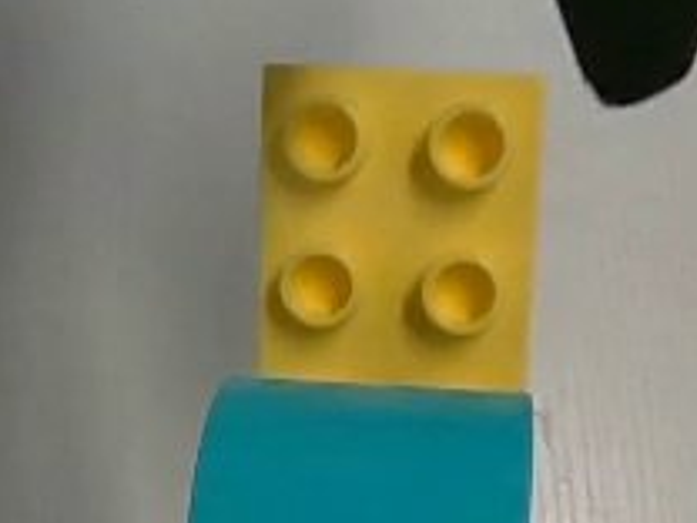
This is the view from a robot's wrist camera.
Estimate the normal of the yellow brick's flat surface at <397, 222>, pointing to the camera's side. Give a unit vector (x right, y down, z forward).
[-0.08, 0.00, -1.00]
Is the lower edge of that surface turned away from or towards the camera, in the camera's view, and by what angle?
towards by 2°
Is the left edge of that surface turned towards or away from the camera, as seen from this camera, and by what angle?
away by 2°
